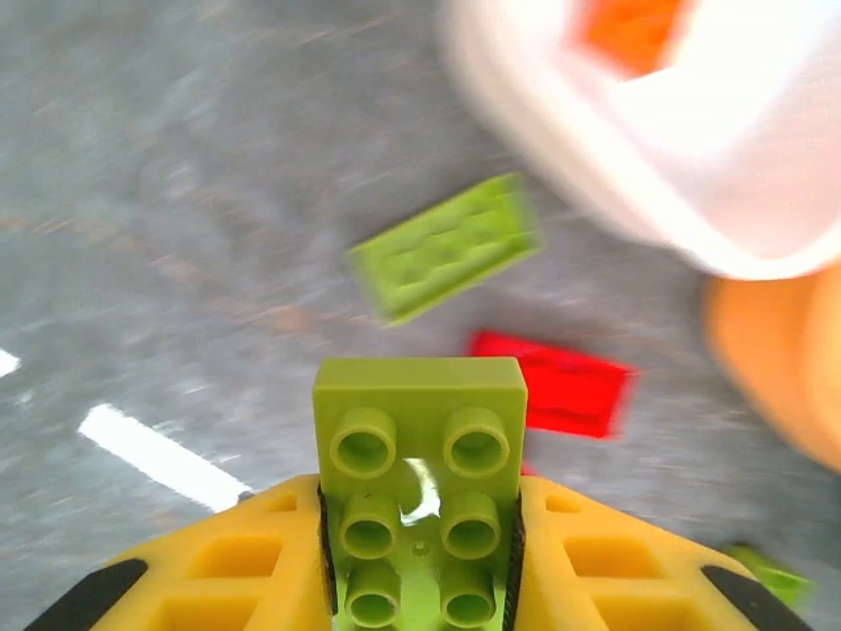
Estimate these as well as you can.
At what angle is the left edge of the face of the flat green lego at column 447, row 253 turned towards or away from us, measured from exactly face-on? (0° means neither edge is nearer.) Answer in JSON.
{"direction": "towards", "degrees": 18}
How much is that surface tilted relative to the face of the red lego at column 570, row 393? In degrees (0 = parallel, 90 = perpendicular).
1 deg
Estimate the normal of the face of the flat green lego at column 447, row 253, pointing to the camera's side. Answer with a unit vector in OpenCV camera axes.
[0.25, 0.17, -0.95]
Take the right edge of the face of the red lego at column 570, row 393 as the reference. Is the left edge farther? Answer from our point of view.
No
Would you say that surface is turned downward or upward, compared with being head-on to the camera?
Down
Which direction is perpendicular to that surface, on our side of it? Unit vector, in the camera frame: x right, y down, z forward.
[0.25, 0.19, -0.95]
